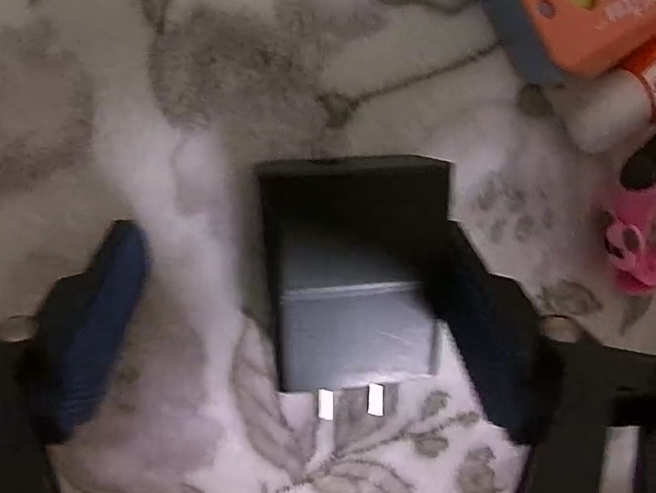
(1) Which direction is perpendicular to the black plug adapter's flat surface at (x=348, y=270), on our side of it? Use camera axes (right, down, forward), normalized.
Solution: [0.10, 0.38, -0.92]
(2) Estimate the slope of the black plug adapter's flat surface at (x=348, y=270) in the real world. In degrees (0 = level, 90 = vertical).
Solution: 12 deg.
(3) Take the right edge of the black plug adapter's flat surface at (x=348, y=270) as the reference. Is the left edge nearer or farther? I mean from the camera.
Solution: Nearer.
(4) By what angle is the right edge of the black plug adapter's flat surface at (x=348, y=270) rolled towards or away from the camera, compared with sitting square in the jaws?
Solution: 0 deg.
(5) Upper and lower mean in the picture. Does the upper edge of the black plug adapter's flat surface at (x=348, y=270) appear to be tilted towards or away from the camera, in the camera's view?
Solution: Towards.
